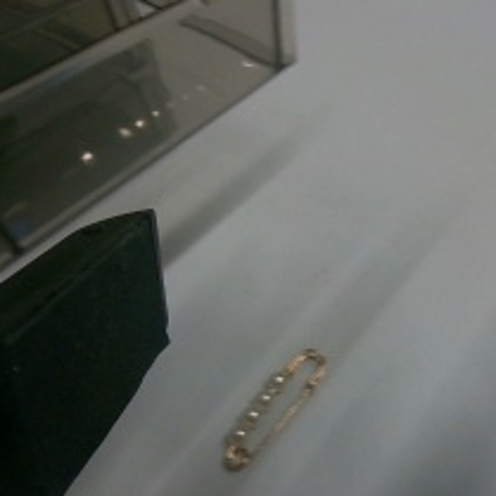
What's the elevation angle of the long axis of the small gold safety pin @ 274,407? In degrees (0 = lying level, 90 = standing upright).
1 deg
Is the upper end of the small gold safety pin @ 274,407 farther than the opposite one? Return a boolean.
true
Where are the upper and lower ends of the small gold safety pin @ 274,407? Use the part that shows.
321,354 and 223,465
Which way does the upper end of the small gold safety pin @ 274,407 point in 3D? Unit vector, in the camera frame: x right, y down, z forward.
(0.70, -0.62, 0.35)
